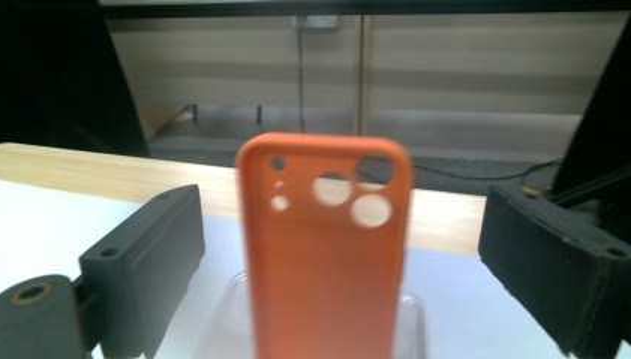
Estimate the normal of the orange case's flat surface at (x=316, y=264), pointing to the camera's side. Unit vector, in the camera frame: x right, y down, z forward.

(-0.19, 0.33, -0.92)

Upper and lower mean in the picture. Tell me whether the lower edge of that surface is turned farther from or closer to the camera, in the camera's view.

farther

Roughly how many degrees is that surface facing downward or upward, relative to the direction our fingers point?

2° down

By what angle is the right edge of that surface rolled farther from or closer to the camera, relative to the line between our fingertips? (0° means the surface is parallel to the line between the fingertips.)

12° closer

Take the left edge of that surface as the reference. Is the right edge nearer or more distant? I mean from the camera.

nearer

